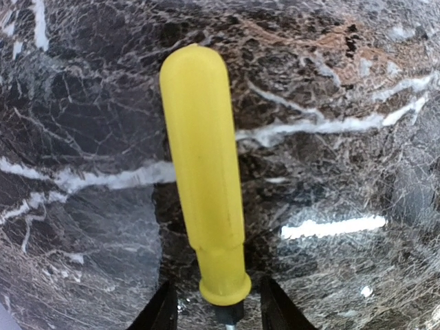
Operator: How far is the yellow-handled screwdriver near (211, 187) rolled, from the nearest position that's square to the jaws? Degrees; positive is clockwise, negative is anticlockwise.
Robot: -6
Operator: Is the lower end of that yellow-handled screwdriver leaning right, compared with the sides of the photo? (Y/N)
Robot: Y
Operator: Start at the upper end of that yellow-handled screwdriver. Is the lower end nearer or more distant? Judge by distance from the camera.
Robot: more distant
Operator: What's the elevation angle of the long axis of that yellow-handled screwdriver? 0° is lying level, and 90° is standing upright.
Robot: 1°
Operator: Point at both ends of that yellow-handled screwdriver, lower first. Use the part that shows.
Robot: (232, 329) and (191, 44)
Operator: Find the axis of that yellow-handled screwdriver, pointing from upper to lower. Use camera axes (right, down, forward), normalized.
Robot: x=0.11, y=0.94, z=0.32
